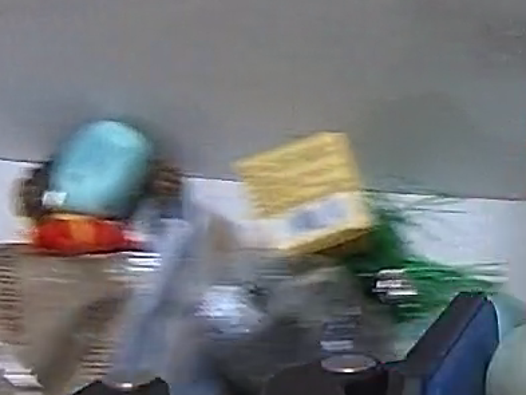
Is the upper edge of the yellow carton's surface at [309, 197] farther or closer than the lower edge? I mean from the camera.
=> farther
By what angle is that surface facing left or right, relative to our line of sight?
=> 2° left
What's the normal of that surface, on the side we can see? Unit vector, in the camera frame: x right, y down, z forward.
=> [-0.09, -0.22, -0.97]
